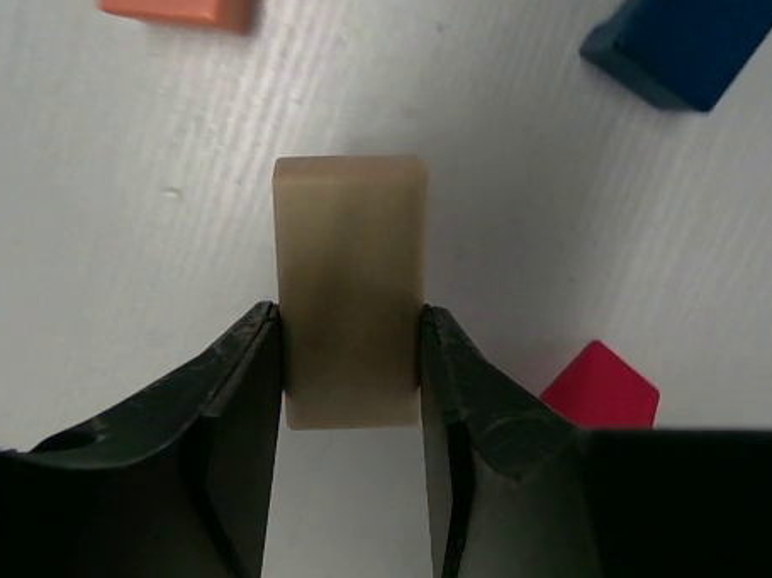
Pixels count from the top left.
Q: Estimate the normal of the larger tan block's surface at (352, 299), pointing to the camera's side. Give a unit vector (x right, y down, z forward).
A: [0.03, 0.44, -0.90]
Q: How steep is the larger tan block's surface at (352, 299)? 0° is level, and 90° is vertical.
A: 9°
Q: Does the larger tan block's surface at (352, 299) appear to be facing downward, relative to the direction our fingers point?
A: No
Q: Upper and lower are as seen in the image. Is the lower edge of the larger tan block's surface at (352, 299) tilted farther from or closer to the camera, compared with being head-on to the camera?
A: Farther from the camera
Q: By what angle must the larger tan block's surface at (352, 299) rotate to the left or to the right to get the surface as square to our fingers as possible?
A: Turn it to the left by 2°
